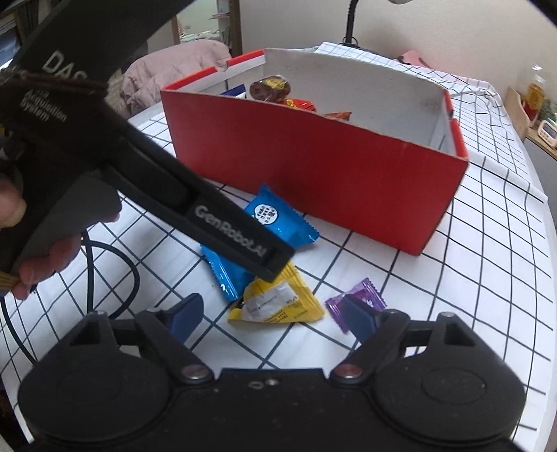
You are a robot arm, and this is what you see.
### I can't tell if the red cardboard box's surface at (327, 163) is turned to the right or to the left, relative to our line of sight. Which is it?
To the left.

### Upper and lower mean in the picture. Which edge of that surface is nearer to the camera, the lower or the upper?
The upper edge.

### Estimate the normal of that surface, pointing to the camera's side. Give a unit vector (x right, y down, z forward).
[-0.47, 0.72, -0.52]

